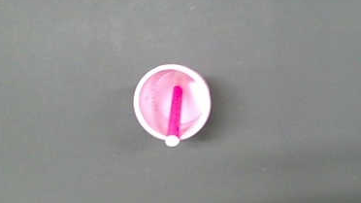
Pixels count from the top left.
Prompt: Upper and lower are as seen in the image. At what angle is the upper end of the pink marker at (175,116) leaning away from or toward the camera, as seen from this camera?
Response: Away from the camera by 45 degrees.

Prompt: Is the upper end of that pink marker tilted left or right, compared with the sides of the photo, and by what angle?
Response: Right by 6 degrees.

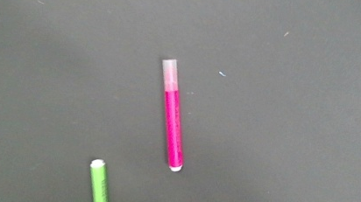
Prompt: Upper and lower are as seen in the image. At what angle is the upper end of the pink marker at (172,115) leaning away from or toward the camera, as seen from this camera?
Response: Toward the camera by 11 degrees.

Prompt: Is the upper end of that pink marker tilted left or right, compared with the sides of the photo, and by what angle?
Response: Left by 4 degrees.

